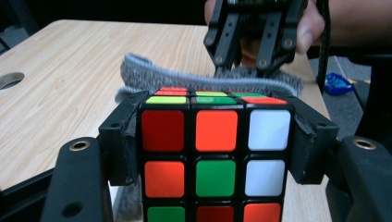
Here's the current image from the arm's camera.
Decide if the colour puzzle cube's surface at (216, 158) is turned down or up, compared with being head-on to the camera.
Down
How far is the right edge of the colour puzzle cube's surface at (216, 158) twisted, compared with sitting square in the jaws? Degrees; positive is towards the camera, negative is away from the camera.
-2
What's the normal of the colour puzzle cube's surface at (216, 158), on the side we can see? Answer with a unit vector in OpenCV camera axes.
x=0.04, y=0.17, z=-0.99
